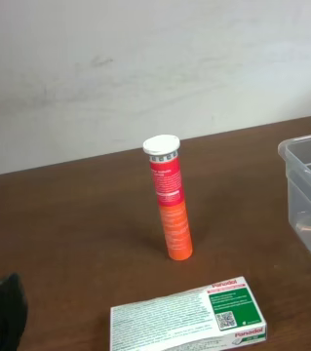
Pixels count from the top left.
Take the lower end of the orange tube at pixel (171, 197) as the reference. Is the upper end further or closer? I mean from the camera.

Closer.

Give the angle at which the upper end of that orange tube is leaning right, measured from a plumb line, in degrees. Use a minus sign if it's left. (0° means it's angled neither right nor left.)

0

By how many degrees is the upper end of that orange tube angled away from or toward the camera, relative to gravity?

3 degrees toward.

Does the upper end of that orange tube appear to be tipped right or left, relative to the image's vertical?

Left.

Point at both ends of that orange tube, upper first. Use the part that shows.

(159, 135) and (183, 259)

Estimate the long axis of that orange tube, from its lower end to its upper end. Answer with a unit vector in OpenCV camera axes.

x=-0.18, y=-0.84, z=-0.52

